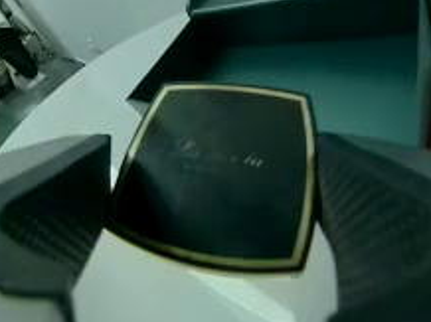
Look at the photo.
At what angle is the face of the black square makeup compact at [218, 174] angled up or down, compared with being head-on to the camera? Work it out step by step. Normal (right, down, forward): (-0.13, -0.25, -0.96)
Result: 12° up
